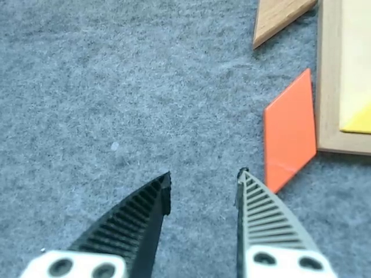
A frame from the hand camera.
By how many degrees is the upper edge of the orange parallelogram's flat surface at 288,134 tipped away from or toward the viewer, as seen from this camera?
14° away from the viewer
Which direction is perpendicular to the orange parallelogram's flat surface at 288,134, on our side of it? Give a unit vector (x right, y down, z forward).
x=-0.18, y=-0.22, z=-0.96
